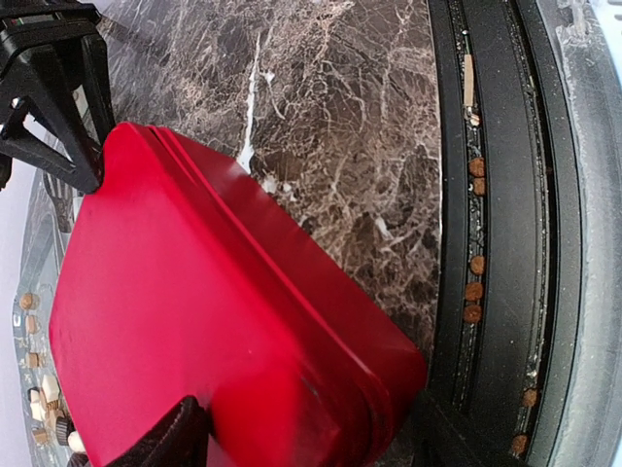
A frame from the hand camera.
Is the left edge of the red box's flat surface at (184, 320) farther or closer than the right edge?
Farther.
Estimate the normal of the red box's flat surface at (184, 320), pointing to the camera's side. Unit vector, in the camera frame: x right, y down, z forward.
[-0.54, -0.13, -0.83]
